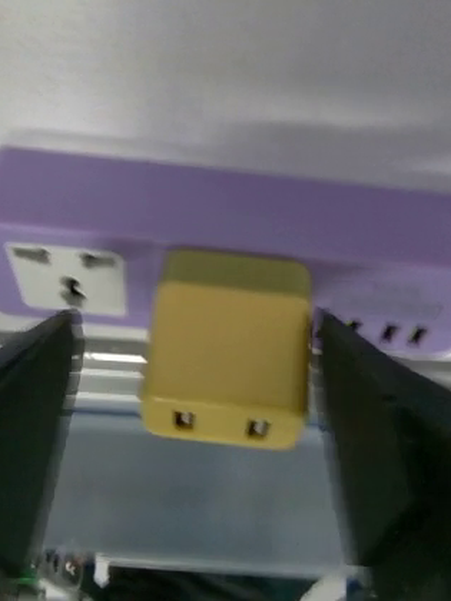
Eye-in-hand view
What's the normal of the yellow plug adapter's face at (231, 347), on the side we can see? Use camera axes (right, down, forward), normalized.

[0.05, -0.45, -0.89]

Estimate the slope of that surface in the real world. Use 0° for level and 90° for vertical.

83 deg

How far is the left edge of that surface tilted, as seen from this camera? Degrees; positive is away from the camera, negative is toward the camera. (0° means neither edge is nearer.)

-4

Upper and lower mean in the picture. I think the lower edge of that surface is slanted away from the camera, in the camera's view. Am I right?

no

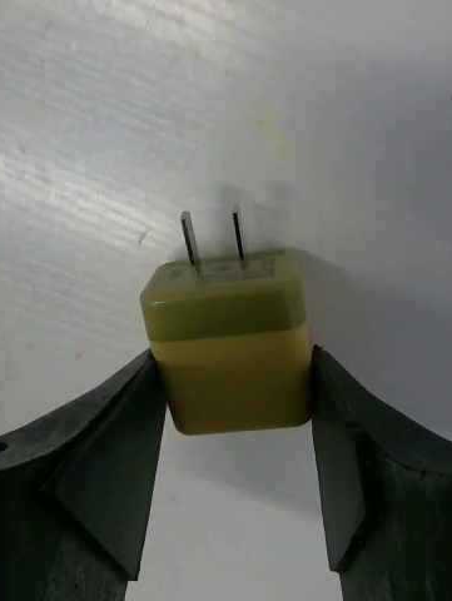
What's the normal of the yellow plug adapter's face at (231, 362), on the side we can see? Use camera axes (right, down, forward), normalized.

[-0.10, 0.44, -0.89]

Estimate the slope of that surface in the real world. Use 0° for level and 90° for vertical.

3 deg

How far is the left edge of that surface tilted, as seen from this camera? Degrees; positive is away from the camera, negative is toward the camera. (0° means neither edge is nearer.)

6

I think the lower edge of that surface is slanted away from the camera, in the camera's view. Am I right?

yes

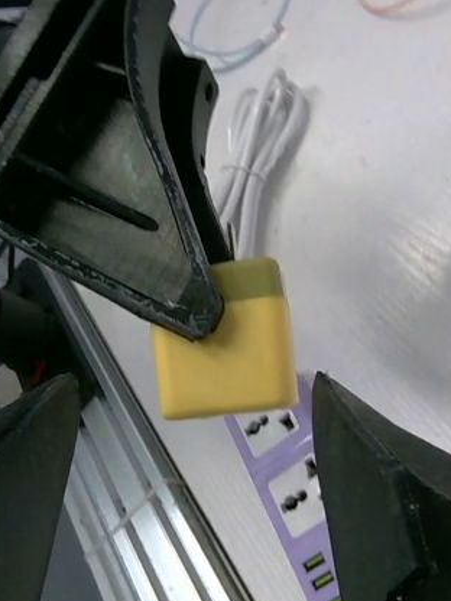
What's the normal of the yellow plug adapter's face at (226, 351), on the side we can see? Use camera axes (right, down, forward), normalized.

[-0.17, -0.11, -0.98]

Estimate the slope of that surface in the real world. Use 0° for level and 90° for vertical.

30 deg

